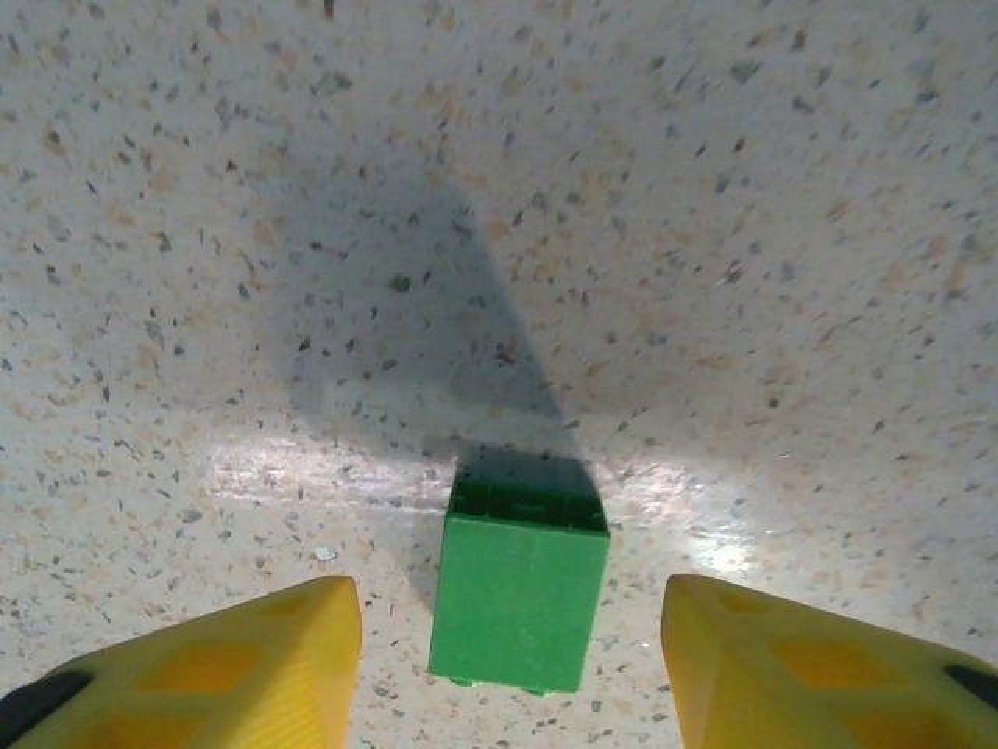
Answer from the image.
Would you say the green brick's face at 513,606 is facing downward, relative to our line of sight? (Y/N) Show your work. Normal (right, down, forward): [-0.02, 0.27, -0.96]
Result: Y
